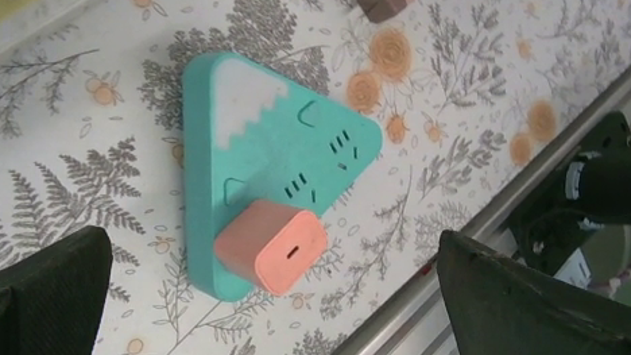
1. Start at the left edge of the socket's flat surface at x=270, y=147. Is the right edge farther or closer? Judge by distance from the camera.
Farther
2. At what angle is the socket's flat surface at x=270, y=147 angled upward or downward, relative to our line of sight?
4 degrees downward
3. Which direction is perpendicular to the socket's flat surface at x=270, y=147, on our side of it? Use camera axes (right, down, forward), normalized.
(0.66, 0.10, -0.75)
